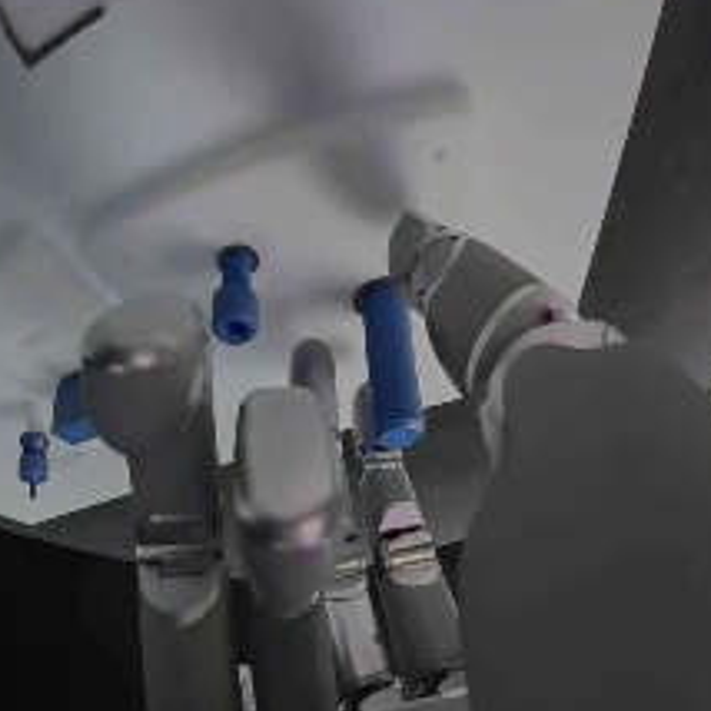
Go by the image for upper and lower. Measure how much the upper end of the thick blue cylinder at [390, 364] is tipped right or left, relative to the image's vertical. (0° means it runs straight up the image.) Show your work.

Ends: upper [379, 280]; lower [401, 448]
Result: Left by 8°.

